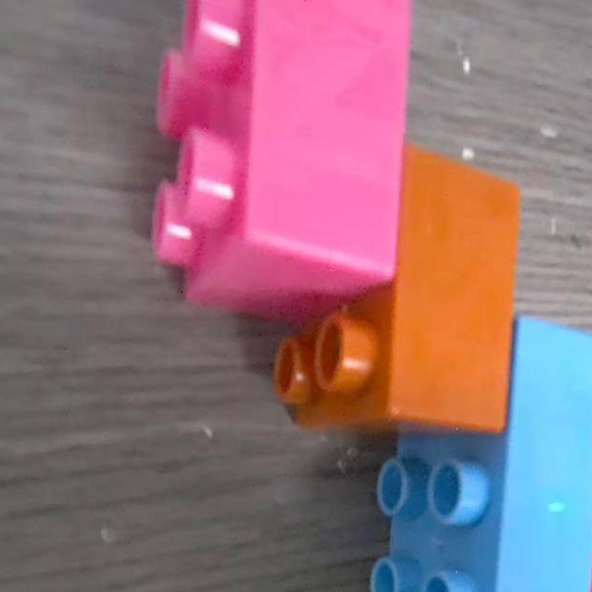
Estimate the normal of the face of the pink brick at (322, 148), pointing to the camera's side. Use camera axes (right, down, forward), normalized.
x=0.32, y=-0.21, z=-0.92

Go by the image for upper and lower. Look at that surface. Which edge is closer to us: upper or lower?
Lower

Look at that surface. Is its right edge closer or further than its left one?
Further

